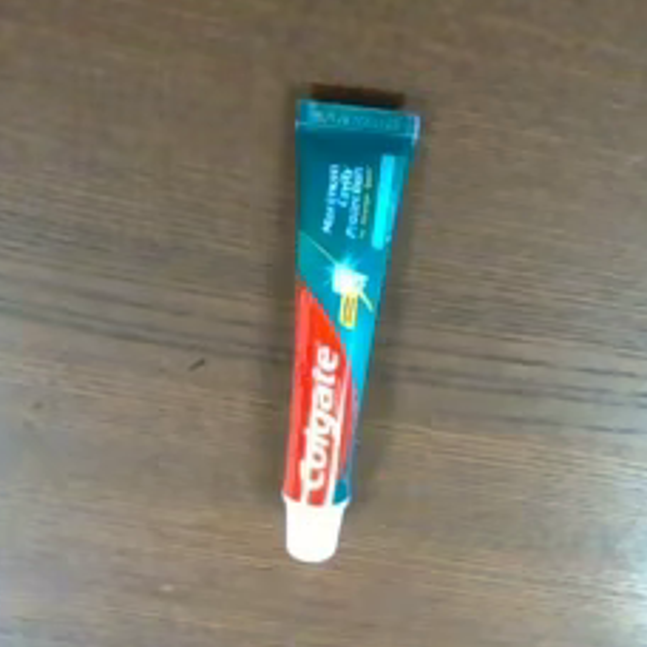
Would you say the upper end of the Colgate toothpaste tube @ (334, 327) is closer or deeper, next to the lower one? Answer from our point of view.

closer

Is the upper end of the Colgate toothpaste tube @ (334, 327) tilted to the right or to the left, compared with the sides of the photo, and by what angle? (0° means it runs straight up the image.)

right by 6 degrees

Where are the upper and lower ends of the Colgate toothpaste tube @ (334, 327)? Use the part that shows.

(356, 106) and (311, 561)

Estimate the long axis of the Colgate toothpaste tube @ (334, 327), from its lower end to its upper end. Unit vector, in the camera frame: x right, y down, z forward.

[0.08, -0.93, -0.35]

